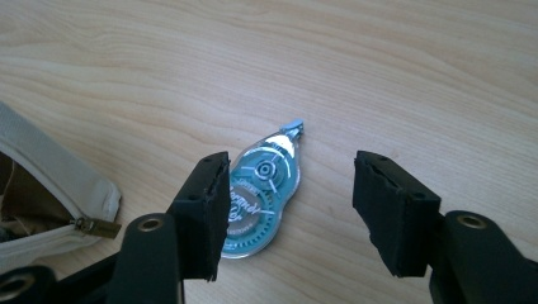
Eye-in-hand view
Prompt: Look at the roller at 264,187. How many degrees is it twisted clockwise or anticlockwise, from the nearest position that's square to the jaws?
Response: Clockwise by 24°.

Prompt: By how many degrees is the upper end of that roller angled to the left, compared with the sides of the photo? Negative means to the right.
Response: -21

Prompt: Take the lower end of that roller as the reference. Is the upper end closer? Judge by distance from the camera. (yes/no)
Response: No.

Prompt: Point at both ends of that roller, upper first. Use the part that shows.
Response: 290,116 and 235,262

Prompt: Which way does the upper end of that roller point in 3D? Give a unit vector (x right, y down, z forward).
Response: (0.35, -0.89, 0.28)

